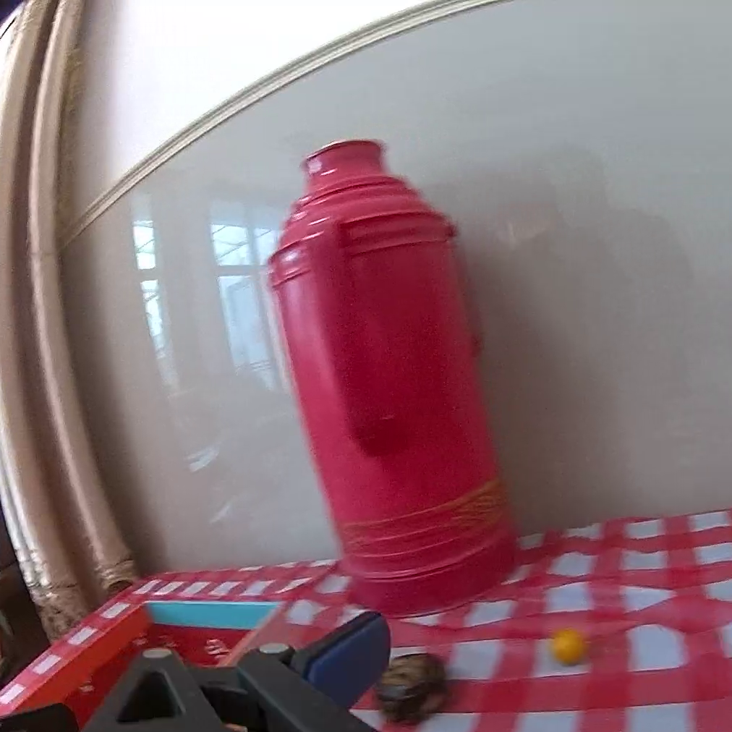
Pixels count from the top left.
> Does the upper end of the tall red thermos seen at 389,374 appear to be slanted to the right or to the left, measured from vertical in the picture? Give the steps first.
Ends: upper 349,139; lower 451,607
Result: left
